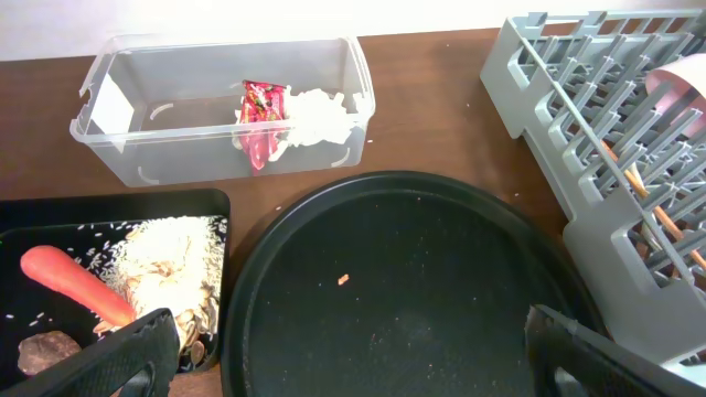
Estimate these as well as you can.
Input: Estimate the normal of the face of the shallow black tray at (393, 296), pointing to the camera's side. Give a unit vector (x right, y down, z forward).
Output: (0.05, -0.57, -0.82)
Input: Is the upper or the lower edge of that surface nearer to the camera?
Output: lower
